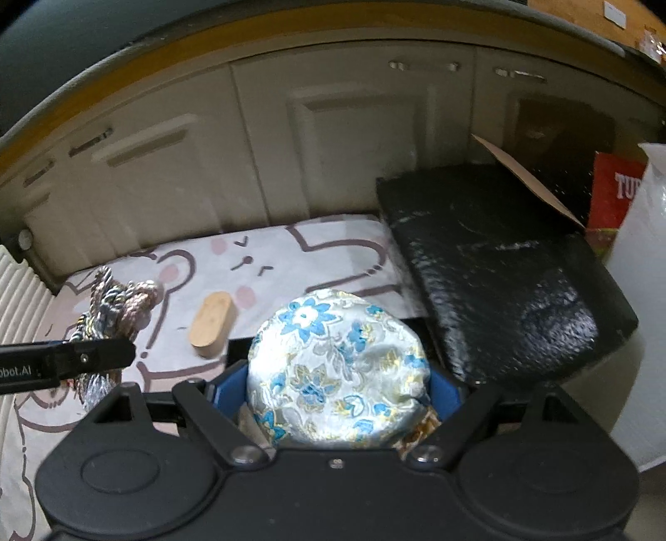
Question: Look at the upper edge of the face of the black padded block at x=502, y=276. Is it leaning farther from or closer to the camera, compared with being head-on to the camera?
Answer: farther from the camera

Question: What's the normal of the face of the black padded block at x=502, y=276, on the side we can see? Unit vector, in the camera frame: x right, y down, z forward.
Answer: [-0.21, -0.66, -0.72]

